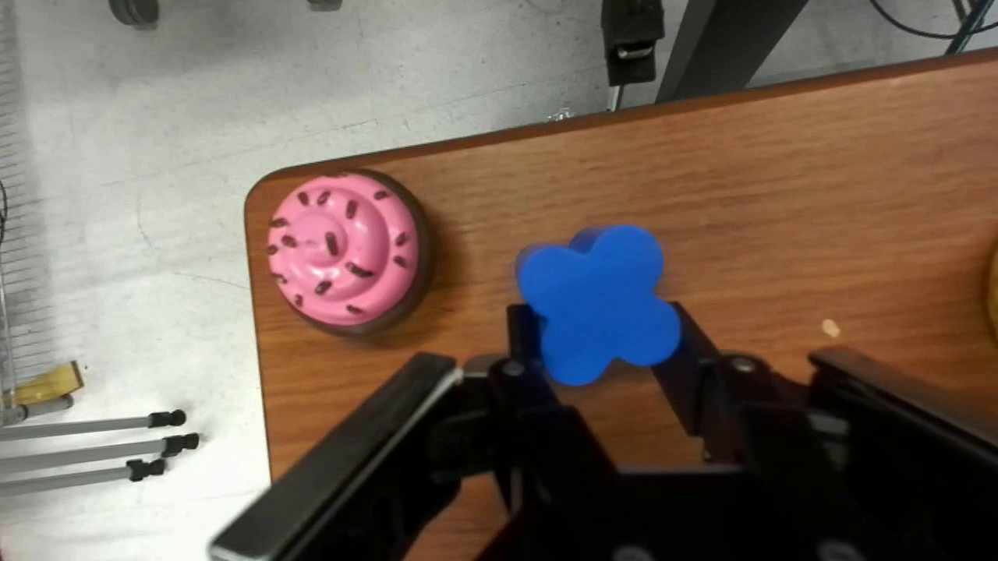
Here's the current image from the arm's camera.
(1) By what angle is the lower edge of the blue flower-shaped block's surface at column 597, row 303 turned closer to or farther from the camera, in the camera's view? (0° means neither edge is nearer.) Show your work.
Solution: Normal (right, down, forward): [-0.06, 0.04, -1.00]
Result: 4° farther
